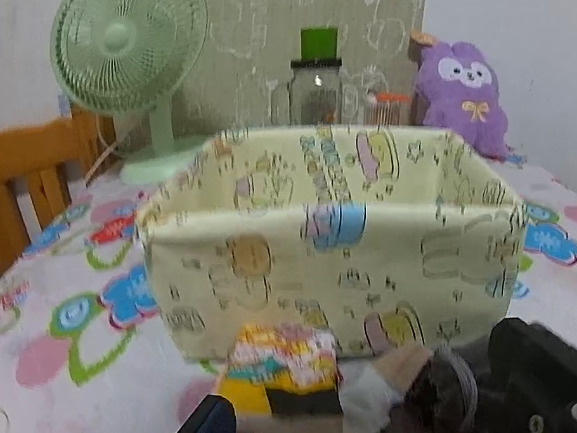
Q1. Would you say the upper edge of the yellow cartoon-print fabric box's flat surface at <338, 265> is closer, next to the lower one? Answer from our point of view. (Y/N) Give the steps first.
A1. Normal (right, down, forward): (-0.07, 0.46, -0.88)
Result: Y

